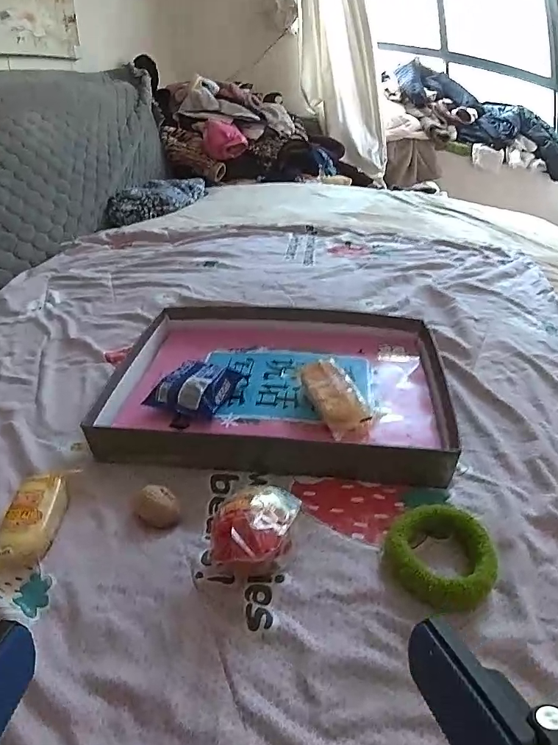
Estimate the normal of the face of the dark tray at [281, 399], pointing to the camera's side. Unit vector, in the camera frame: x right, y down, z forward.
(-0.02, -0.85, -0.52)
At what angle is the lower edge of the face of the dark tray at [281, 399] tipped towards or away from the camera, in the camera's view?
Towards by 55 degrees.
